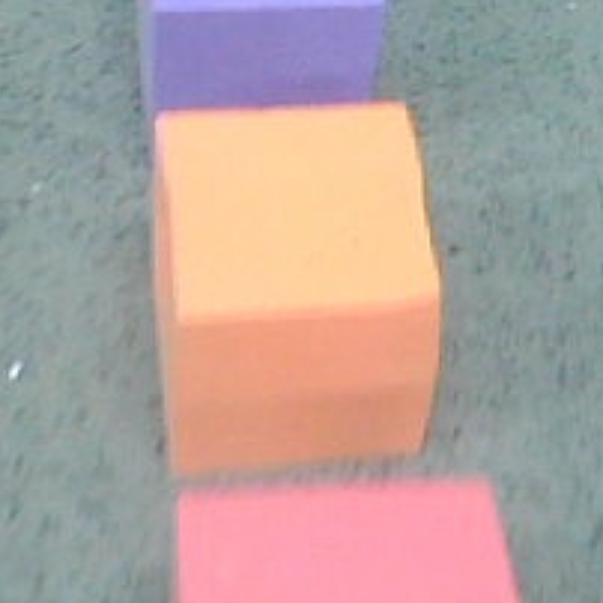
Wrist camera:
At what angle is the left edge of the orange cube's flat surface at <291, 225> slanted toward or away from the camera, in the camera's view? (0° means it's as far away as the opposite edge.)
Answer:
toward by 5°
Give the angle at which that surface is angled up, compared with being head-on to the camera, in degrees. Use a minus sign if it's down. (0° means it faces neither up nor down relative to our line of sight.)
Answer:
40
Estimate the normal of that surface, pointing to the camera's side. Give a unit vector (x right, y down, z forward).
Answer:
[0.07, -0.60, -0.79]
